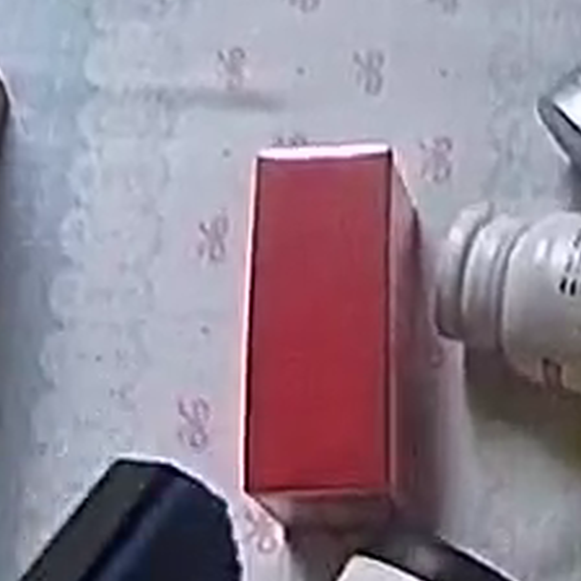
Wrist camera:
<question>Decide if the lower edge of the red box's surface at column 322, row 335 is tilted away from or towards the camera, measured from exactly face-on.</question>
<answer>Towards</answer>
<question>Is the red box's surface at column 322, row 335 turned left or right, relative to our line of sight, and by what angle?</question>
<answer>Left by 13°</answer>
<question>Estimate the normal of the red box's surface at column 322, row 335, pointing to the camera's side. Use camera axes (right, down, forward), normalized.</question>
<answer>[-0.23, -0.39, -0.89]</answer>
